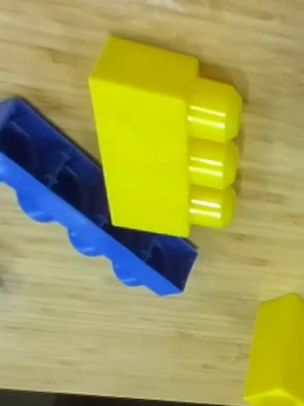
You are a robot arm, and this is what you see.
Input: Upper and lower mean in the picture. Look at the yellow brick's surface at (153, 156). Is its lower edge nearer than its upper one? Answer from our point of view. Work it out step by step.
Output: Normal (right, down, forward): x=-0.16, y=0.74, z=-0.66
Result: No
